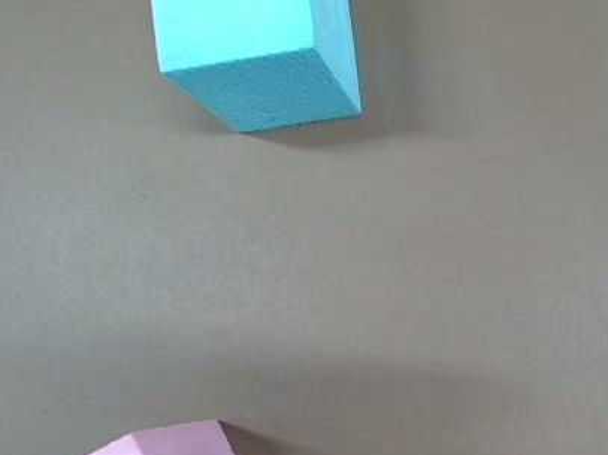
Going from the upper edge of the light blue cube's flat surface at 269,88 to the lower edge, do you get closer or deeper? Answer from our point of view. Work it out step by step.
Normal (right, down, forward): (0.06, 0.96, -0.26)
Result: Deeper

